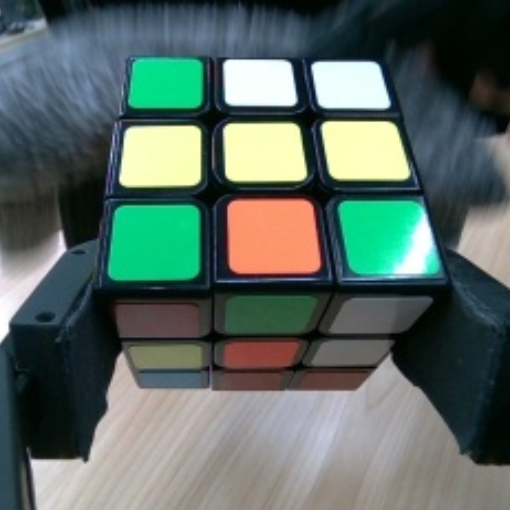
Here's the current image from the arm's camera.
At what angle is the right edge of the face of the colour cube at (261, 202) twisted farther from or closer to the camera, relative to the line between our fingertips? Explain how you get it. Normal (right, down, forward): [0.08, -0.46, -0.89]
Line between the fingertips: [1.00, 0.00, 0.10]
Result: 1° closer
